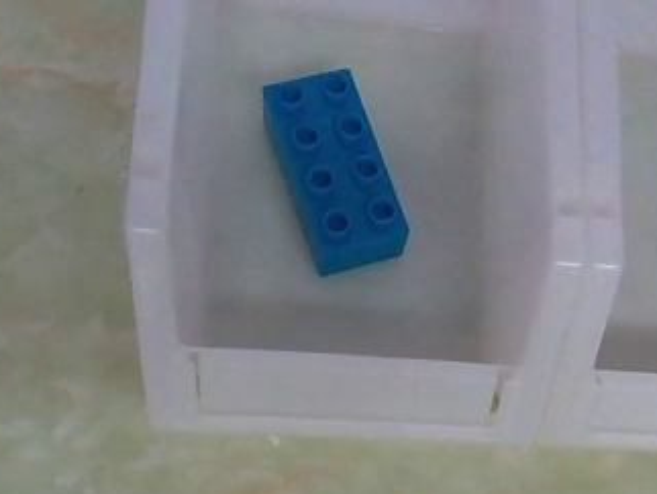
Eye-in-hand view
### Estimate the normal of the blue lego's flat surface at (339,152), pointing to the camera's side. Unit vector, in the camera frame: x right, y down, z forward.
[0.05, -0.43, -0.90]

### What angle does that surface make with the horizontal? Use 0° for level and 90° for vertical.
0 degrees

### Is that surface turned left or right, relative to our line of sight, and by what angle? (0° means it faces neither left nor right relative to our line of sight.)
4 degrees right

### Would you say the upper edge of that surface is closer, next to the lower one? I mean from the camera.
no

